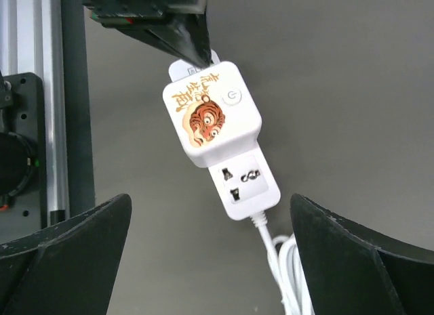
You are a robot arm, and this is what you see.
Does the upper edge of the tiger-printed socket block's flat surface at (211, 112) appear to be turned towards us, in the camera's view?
no

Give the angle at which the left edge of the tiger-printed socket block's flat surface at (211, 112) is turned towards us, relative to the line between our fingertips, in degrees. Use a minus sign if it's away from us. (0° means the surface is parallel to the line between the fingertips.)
1

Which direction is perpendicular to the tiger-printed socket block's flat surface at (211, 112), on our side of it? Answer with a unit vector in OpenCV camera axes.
[0.04, -0.19, -0.98]

